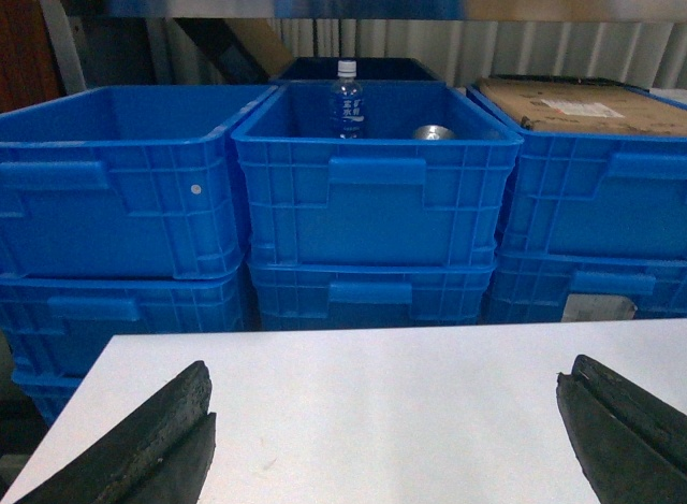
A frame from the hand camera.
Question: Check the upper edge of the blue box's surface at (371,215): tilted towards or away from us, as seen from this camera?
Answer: towards

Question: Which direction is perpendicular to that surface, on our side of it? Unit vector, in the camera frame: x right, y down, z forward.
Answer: [-0.02, 0.52, -0.85]

